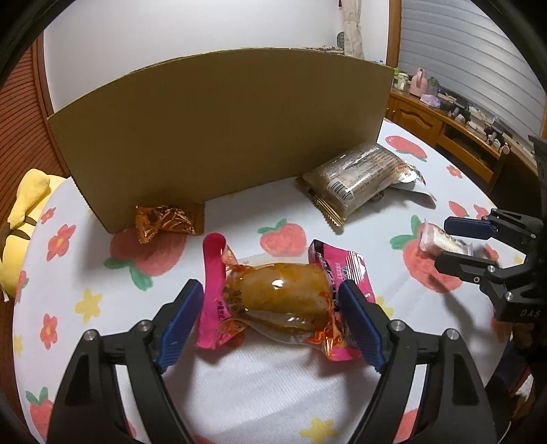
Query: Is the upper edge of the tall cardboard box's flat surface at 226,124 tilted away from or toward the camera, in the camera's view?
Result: Toward
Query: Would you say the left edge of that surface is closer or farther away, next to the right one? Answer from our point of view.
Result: Closer
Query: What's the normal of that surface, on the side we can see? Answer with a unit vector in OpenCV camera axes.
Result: x=0.41, y=0.71, z=-0.57
